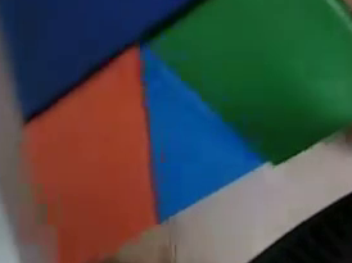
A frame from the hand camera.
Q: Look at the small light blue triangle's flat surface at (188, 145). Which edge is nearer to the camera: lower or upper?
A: Upper.
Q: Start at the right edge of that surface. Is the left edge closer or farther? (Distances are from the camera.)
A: Farther.
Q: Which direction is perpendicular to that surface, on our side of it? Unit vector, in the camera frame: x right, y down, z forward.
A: x=-0.35, y=0.54, z=-0.77
